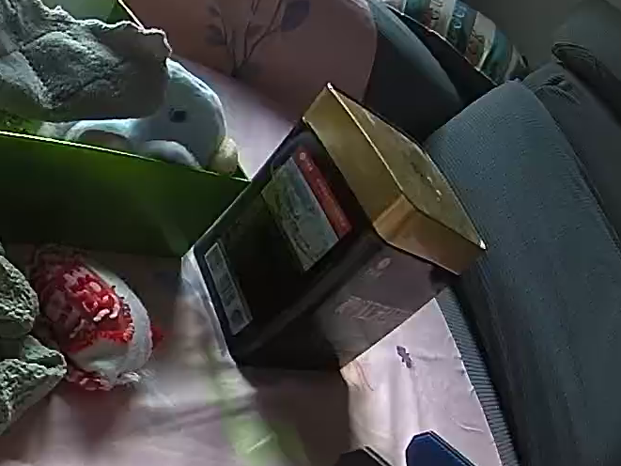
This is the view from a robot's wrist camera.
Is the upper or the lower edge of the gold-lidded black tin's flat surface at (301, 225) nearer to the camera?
Lower
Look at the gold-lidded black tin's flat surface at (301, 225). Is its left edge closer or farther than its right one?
Farther
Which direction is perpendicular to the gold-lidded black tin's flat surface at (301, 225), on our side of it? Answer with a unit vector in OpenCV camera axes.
[-0.59, -0.16, -0.79]
